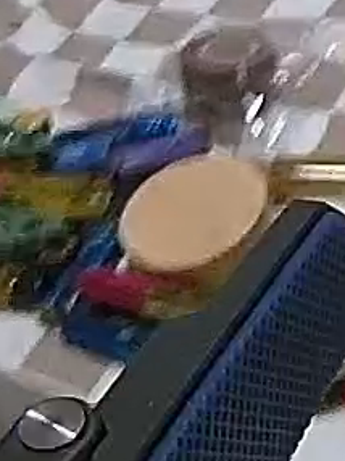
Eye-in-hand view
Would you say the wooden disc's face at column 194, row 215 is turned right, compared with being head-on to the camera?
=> no
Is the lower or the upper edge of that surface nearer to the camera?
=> the lower edge
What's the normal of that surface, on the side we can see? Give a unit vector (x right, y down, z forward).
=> [-0.34, -0.72, -0.61]
